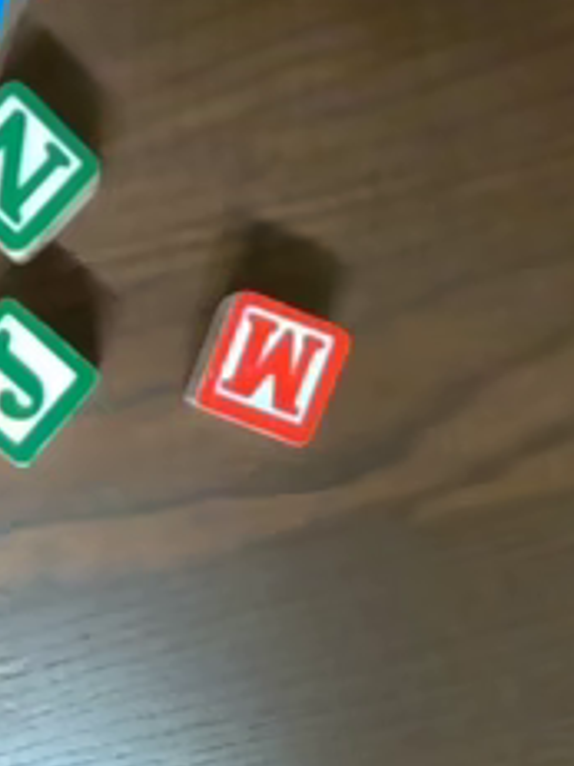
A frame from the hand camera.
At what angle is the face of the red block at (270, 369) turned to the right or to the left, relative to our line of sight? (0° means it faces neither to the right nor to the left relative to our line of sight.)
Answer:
Right by 10°.
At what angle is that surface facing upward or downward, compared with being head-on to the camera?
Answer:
Down by 1°.
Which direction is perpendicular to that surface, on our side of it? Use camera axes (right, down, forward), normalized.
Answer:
x=0.19, y=0.02, z=-0.98
